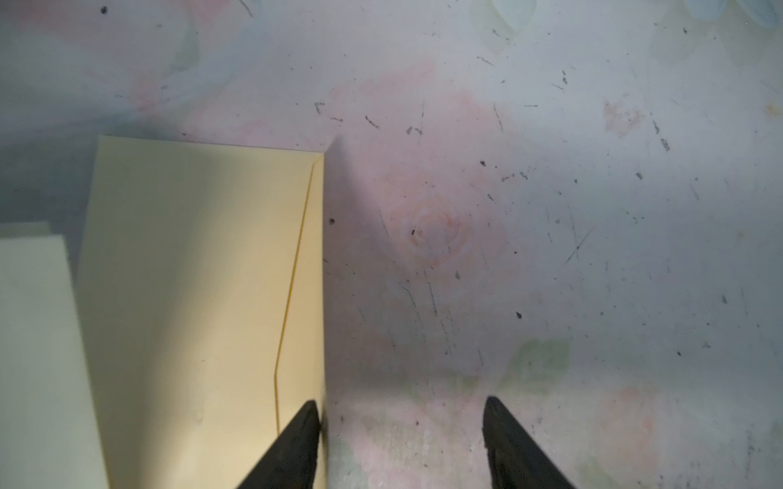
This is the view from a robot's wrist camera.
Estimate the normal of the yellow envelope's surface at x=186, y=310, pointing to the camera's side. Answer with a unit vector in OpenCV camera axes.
[0.11, -0.19, -0.97]
